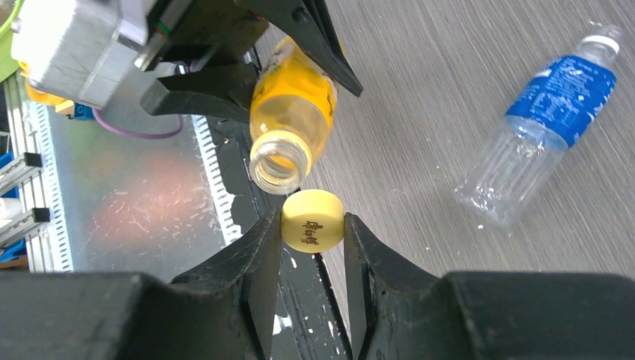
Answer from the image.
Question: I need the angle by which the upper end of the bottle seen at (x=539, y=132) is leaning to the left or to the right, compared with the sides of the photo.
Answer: 37° to the right.

